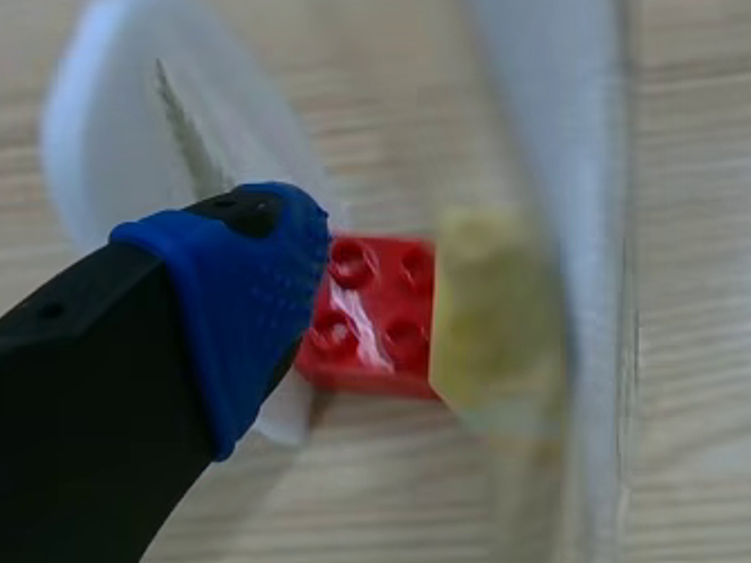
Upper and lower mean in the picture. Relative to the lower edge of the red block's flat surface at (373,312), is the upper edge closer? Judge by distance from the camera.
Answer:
no
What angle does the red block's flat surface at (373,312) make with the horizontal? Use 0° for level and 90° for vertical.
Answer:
7°
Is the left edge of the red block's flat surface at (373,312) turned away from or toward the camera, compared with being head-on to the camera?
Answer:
away from the camera
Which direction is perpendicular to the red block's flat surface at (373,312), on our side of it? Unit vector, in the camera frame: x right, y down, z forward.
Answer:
(-0.31, -0.22, -0.92)
